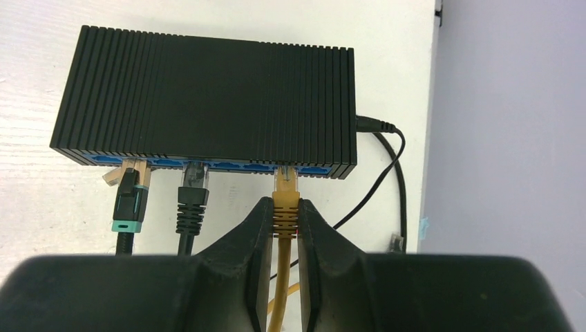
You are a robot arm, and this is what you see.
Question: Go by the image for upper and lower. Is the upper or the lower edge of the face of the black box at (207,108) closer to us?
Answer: the lower edge

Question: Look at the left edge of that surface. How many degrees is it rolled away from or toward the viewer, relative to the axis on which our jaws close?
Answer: 6° toward the viewer

